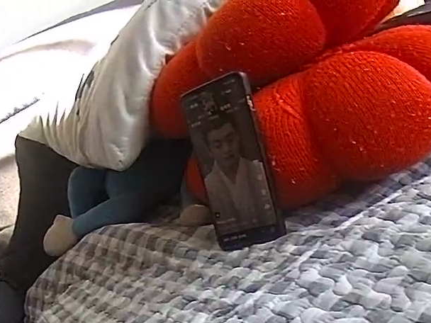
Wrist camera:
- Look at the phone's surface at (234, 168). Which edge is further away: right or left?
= Left
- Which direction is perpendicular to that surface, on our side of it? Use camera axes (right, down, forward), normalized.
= (-0.63, 0.08, -0.77)
